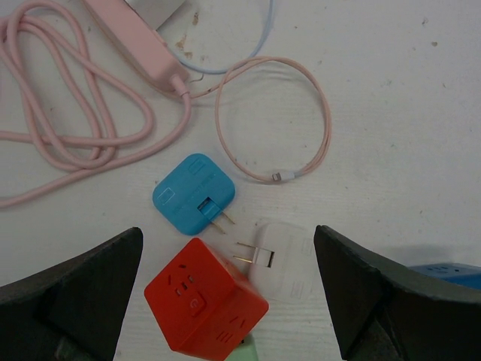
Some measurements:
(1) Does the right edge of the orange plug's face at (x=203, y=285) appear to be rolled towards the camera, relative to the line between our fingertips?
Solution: yes
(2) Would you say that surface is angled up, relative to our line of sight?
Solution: yes
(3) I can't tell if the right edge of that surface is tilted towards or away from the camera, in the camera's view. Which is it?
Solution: towards
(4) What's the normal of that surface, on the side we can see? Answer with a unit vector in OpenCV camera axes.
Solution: [-0.42, -0.58, -0.69]
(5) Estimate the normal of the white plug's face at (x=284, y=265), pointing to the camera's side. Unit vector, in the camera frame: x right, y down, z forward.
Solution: [0.02, -0.17, -0.98]
